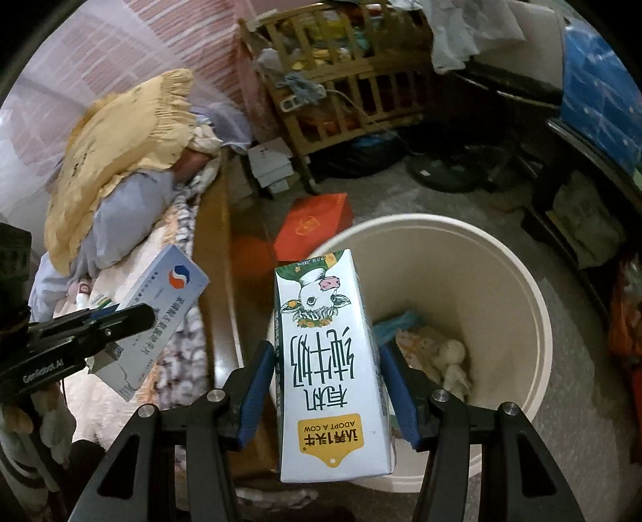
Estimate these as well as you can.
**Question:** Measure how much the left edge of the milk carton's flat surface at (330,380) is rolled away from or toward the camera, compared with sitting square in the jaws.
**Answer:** 13 deg away from the camera

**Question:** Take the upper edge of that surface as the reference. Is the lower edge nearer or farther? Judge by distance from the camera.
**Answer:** nearer

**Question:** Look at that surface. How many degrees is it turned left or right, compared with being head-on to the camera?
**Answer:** 11 deg left

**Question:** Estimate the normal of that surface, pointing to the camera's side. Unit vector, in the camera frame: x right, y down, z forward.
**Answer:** [-0.23, -0.63, -0.74]

